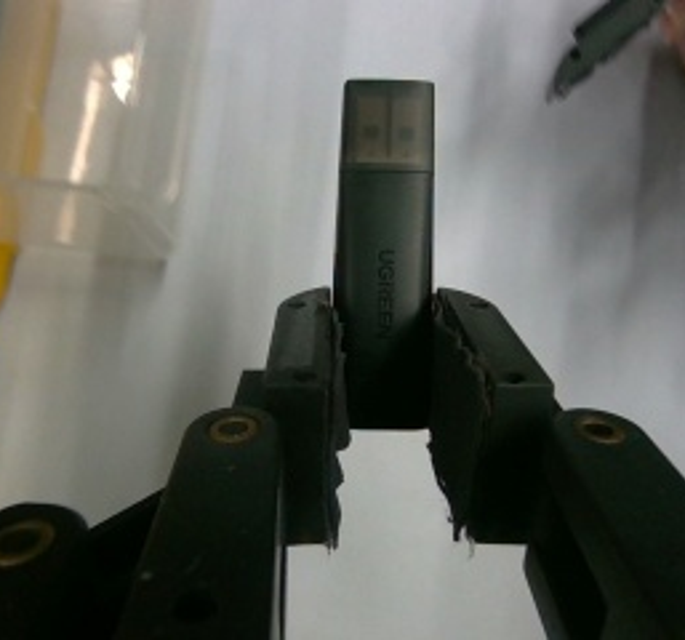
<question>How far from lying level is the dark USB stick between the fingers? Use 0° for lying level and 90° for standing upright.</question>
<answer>13 degrees</answer>
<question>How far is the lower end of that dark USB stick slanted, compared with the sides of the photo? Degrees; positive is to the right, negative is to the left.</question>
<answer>0</answer>
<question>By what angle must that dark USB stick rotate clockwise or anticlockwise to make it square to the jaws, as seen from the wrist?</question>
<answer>0 degrees</answer>
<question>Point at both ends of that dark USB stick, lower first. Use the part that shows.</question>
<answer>column 387, row 428 and column 387, row 79</answer>
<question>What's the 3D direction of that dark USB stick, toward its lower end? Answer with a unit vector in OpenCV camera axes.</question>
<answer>[0.00, 1.00, 0.08]</answer>
